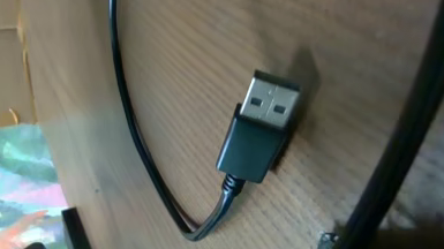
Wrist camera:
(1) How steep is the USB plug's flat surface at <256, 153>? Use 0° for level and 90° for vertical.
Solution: 51°.
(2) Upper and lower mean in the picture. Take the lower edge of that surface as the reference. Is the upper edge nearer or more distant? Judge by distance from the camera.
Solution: Nearer.
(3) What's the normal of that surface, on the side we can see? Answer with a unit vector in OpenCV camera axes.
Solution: x=-0.11, y=0.49, z=-0.86
